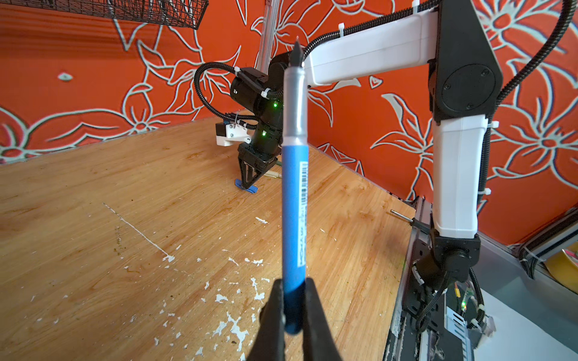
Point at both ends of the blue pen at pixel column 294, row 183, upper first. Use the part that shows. column 296, row 40 and column 293, row 334
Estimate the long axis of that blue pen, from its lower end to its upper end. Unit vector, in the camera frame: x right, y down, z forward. (0.01, -0.99, -0.11)
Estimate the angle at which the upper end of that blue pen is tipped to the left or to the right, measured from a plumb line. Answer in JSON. {"direction": "left", "degrees": 21}
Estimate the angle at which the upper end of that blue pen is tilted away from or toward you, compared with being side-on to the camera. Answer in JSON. {"direction": "toward", "degrees": 10}
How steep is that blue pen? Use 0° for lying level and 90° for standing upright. 55 deg
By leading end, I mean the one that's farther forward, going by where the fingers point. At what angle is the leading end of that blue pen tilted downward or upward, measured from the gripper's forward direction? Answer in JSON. {"direction": "up", "degrees": 68}
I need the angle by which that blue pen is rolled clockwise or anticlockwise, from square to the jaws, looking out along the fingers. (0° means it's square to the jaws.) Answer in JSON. {"direction": "clockwise", "degrees": 1}
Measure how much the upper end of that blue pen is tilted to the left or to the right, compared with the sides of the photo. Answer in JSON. {"direction": "right", "degrees": 1}
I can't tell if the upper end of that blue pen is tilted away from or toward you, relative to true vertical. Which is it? away
